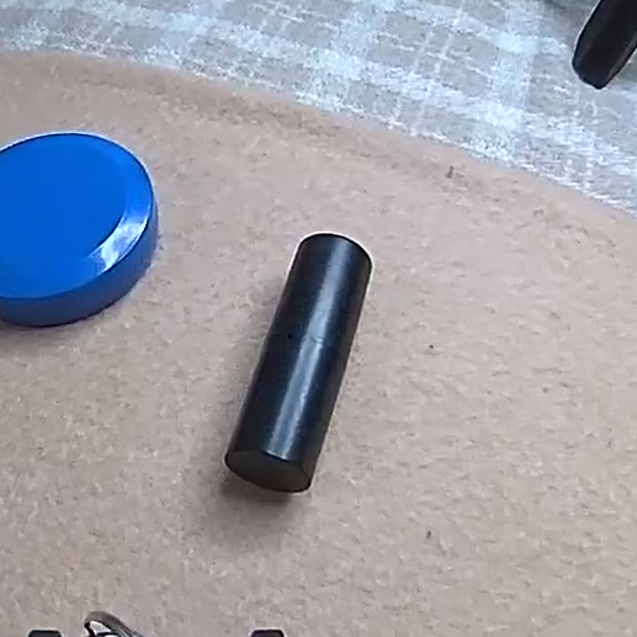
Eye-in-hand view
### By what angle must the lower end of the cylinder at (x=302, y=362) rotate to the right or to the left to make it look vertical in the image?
turn it to the right by 15°

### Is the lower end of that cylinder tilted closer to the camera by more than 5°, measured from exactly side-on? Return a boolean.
true

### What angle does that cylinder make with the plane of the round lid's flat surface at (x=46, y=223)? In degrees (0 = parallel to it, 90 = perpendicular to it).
1°

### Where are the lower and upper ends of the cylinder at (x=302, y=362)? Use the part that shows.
(x=266, y=490) and (x=336, y=233)

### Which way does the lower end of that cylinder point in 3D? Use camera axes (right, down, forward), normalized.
[-0.22, 0.82, -0.53]

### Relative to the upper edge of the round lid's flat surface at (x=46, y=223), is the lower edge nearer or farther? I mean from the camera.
nearer

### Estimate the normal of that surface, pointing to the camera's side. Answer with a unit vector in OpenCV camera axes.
[0.09, -0.51, -0.85]

